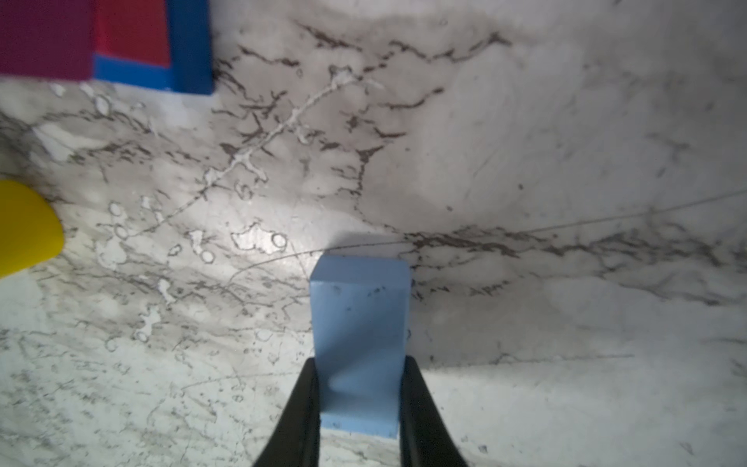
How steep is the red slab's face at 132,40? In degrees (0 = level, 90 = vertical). 83°.
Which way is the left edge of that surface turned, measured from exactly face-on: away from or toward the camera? Toward.
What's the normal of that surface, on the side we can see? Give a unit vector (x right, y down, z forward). [0.96, 0.26, -0.11]
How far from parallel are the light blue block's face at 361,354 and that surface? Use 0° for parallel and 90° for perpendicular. 82°.
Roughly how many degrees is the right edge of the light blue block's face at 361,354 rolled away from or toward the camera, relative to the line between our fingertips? 6° toward.
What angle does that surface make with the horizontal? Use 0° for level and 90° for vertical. 3°.
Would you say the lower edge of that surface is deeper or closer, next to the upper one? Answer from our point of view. Deeper.
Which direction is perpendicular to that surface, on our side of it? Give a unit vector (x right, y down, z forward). [-0.06, 0.36, -0.93]
